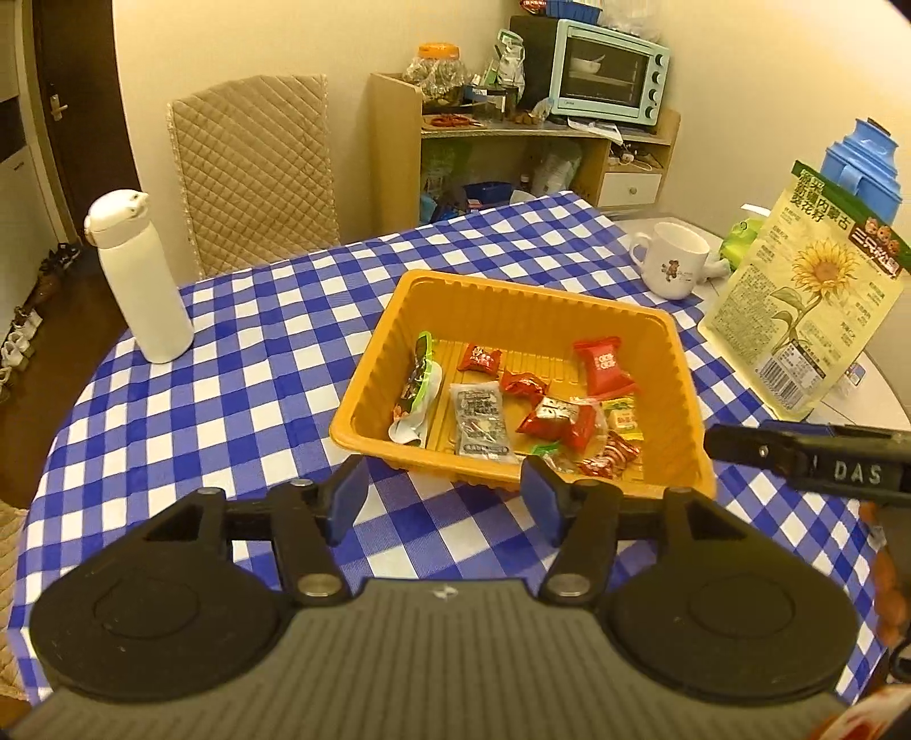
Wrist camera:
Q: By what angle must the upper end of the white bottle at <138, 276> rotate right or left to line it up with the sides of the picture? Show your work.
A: Ends: upper <111, 192>; lower <174, 358>
Result: Turn it right by 21°.
